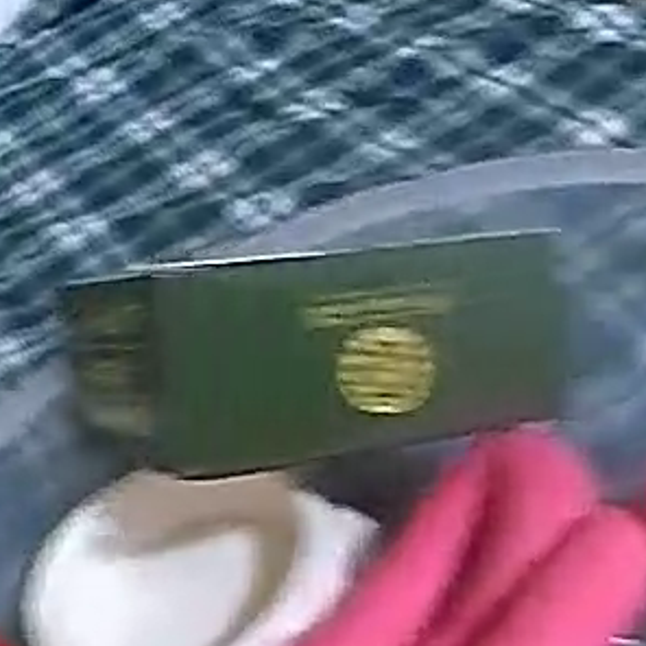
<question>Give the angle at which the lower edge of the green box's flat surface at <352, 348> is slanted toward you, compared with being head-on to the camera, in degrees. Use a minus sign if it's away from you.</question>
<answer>-3</answer>
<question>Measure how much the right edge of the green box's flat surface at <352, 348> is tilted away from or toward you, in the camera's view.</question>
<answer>25 degrees away from me</answer>
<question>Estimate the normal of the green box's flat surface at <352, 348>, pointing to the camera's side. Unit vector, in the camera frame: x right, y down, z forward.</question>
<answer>x=0.40, y=0.03, z=-0.92</answer>
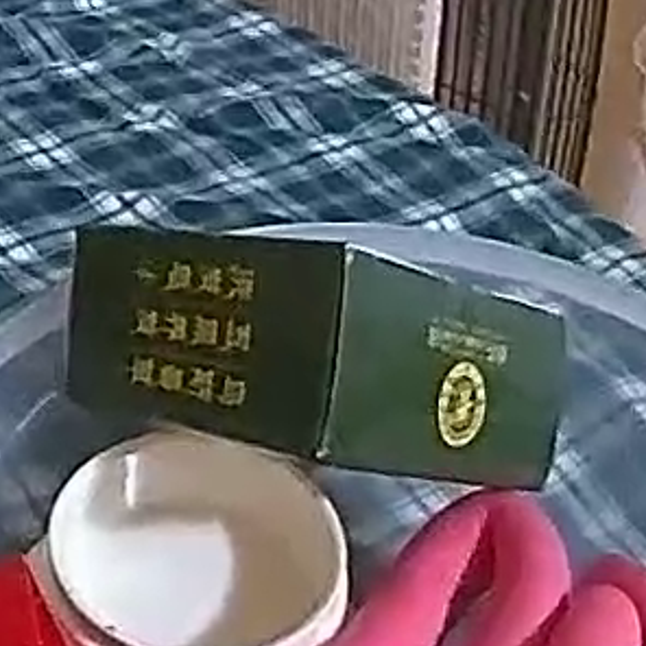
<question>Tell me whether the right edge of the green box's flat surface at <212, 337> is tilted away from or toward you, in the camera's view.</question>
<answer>Toward me</answer>
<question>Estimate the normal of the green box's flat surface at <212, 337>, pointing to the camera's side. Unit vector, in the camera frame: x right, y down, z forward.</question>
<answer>x=-0.65, y=-0.07, z=-0.75</answer>
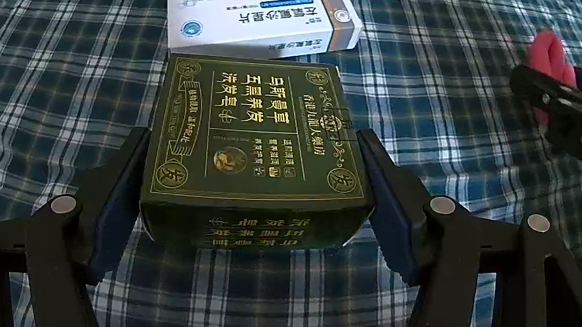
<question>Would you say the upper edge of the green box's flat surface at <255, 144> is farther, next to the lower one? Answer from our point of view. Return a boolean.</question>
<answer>True</answer>
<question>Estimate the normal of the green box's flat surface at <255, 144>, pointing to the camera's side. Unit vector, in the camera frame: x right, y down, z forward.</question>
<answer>x=0.16, y=-0.54, z=-0.83</answer>
